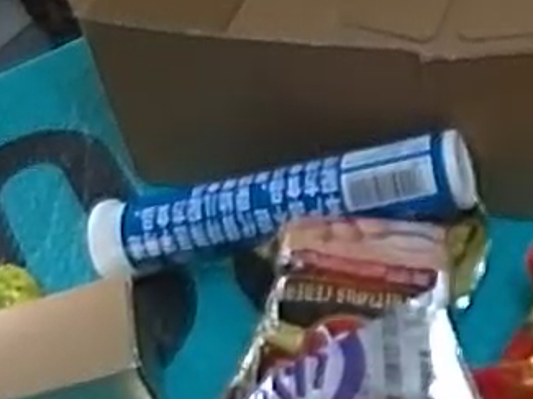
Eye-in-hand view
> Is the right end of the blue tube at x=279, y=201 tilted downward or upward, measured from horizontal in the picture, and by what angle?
Up by 12°.
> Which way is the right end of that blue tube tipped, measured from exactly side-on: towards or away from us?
Towards.
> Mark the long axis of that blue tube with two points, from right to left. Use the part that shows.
x=471, y=161 and x=87, y=241
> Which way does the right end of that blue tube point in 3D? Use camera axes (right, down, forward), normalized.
(0.91, -0.19, -0.37)
